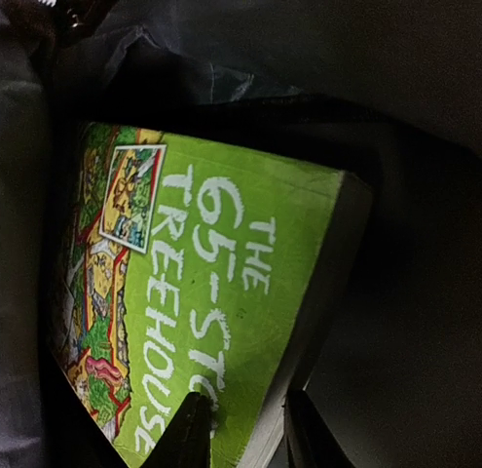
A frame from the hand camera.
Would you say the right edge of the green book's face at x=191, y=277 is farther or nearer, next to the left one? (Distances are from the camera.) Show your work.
Normal (right, down, forward): [-0.62, -0.08, -0.78]
Result: Nearer.
